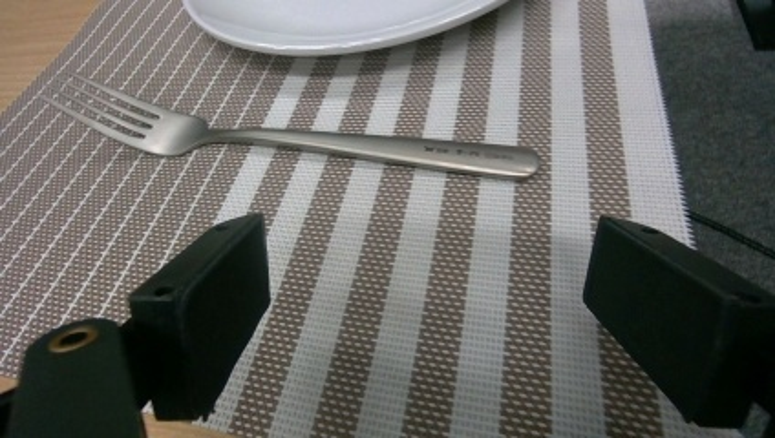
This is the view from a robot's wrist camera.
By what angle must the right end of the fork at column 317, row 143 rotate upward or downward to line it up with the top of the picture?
Turn it up by 6 degrees.
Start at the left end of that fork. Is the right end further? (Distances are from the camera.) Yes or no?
No.
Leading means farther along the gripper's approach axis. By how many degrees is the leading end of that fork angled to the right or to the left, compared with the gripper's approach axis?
Left by 72 degrees.
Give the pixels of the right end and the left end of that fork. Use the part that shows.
column 538, row 165 and column 43, row 116
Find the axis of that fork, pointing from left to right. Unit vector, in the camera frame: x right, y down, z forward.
x=0.95, y=0.14, z=-0.28
